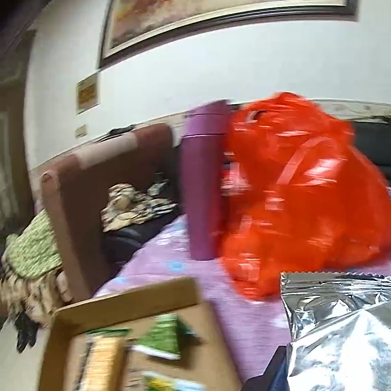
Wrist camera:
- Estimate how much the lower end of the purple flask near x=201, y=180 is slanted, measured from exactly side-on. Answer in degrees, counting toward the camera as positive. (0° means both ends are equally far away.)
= -6
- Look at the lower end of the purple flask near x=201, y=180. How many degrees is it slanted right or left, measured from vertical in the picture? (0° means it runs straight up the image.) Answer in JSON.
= {"direction": "right", "degrees": 1}
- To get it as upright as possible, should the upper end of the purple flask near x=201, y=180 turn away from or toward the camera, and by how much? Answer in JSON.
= {"turn": "toward", "degrees": 9}
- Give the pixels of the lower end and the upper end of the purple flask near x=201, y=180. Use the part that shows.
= x=206, y=260 and x=204, y=100
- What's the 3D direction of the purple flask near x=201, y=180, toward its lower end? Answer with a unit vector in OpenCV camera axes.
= (0.08, 0.98, 0.15)
